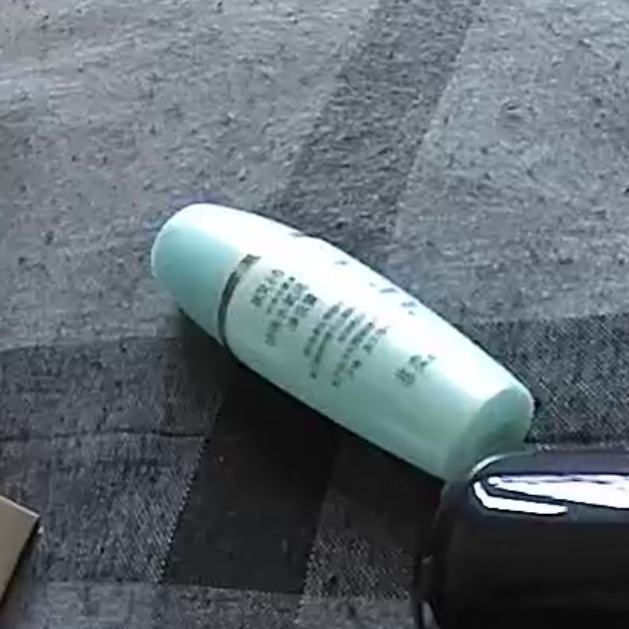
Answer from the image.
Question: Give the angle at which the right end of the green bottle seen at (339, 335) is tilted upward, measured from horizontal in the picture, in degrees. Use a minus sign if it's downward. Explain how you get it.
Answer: Ends: right (515, 453); left (162, 225)
Result: -33

